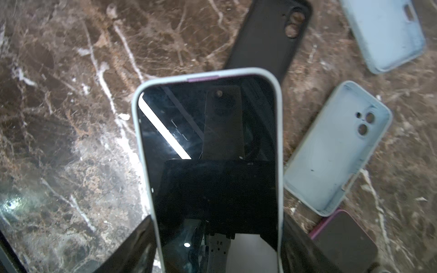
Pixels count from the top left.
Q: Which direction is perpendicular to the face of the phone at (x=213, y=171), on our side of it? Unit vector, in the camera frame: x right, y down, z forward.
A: [-0.05, 0.19, -0.98]
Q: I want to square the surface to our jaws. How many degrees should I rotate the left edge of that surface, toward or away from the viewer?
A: Turn it 4° toward the viewer.
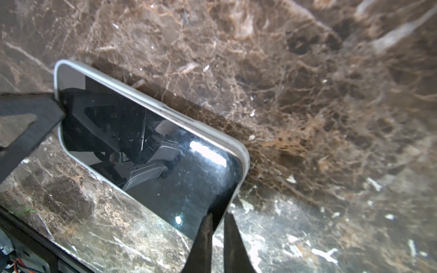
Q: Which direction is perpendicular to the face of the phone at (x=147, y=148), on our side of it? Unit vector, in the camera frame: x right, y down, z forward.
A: [-0.32, 0.27, -0.91]
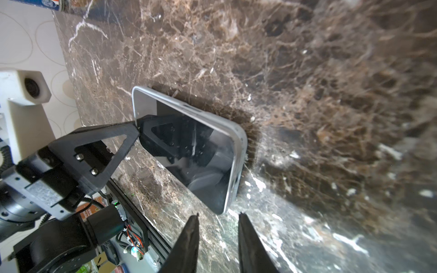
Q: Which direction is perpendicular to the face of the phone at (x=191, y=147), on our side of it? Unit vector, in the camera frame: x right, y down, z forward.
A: [-0.62, 0.28, -0.73]
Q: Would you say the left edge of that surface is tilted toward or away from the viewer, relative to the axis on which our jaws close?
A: Away from the viewer.
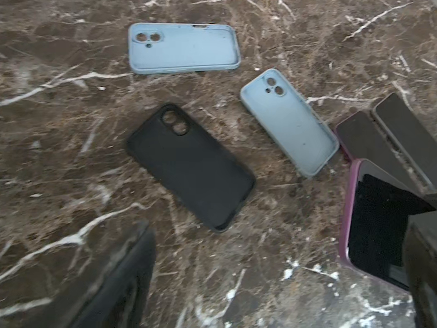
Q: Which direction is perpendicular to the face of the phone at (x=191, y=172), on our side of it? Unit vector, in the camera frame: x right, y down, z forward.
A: [0.12, -0.28, -0.95]
